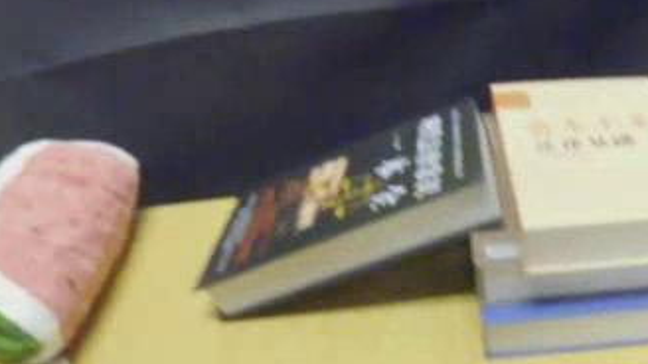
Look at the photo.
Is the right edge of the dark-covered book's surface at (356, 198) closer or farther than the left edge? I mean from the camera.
closer
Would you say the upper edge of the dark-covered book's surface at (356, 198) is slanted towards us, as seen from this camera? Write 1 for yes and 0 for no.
0
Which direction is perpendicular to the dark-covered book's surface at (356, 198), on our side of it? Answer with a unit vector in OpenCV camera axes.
(-0.53, -0.75, -0.39)
